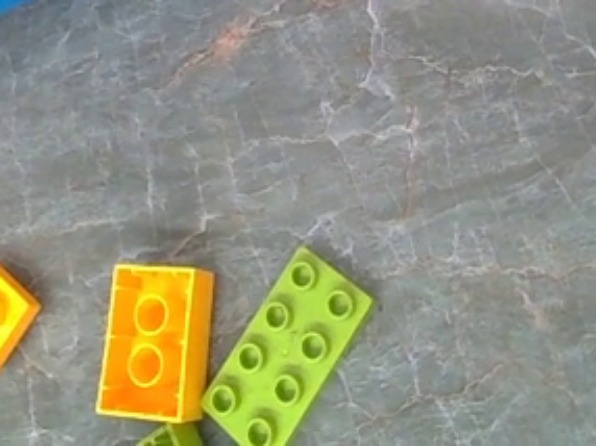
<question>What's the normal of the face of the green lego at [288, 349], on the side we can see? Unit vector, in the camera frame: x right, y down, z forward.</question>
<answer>[-0.29, -0.14, -0.95]</answer>
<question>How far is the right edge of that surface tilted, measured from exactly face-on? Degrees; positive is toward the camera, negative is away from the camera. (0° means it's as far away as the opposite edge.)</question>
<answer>17</answer>
